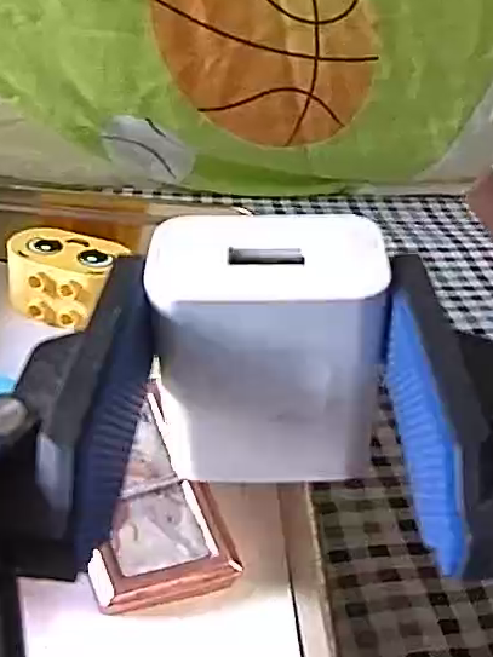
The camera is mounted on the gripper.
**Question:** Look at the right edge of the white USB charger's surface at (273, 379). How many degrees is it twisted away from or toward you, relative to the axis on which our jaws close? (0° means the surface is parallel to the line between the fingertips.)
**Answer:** toward by 1°

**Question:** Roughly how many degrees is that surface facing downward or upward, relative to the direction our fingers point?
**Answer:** down by 5°

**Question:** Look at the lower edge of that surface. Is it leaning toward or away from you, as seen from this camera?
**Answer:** away

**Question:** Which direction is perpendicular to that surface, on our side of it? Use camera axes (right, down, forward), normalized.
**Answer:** [-0.02, 0.63, -0.77]

